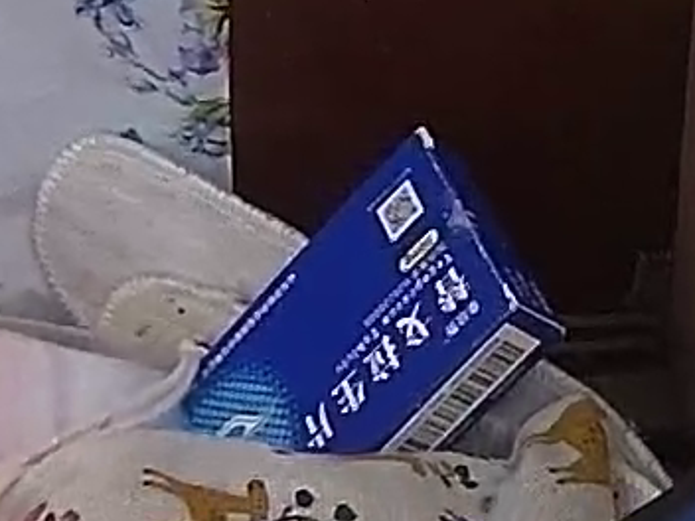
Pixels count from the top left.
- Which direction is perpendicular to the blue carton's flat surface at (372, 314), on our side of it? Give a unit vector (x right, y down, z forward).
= [-0.65, -0.36, -0.67]
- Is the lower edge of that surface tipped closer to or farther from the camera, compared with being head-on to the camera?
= Closer
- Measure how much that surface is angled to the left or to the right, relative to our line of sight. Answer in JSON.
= {"direction": "left", "degrees": 43}
